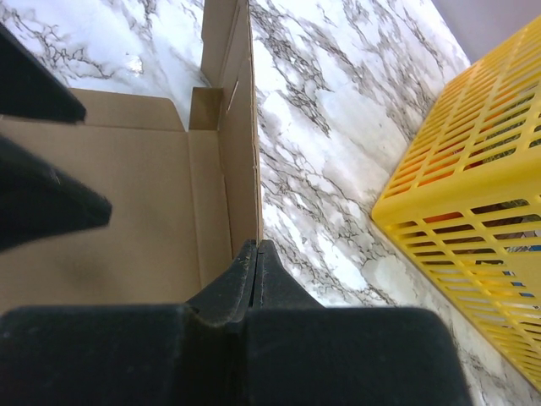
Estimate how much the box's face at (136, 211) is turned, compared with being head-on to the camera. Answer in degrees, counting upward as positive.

11

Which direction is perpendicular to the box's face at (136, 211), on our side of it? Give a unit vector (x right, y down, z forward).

[0.42, -0.21, -0.88]

